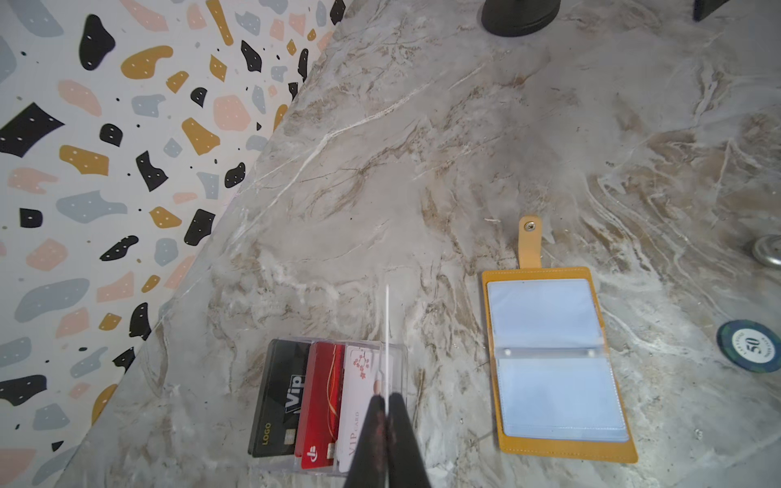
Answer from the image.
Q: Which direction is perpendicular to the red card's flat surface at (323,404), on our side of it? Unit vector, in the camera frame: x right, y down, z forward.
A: x=0.55, y=-0.33, z=-0.77
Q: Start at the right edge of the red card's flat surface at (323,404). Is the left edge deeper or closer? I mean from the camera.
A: closer
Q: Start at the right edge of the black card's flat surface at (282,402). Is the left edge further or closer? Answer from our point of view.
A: closer
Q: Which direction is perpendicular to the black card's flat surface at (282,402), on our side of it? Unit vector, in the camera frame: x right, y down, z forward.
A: x=0.52, y=-0.34, z=-0.79
